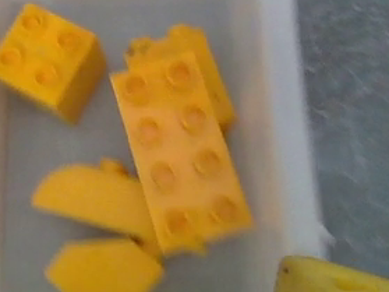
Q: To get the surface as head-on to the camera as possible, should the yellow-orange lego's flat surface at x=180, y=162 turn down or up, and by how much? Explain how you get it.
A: Normal (right, down, forward): (0.00, -0.16, -0.99)
Result: turn it 8° down
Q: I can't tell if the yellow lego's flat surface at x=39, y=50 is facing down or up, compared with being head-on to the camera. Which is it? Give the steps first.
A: Normal (right, down, forward): (0.04, -0.13, -0.99)
Result: up
